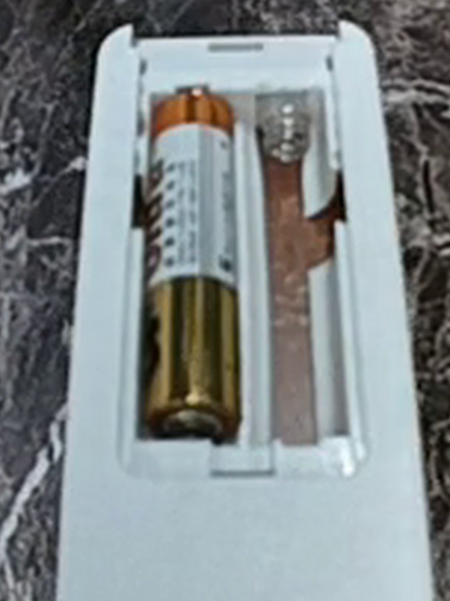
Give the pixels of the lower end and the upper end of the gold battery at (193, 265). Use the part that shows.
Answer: (195, 440) and (191, 90)
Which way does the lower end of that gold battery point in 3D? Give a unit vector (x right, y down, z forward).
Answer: [0.03, 0.86, -0.52]
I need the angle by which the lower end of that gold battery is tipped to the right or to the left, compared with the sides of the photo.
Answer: 1 degree right
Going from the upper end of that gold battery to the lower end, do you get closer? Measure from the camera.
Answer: yes
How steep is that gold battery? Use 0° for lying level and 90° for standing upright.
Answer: 3 degrees
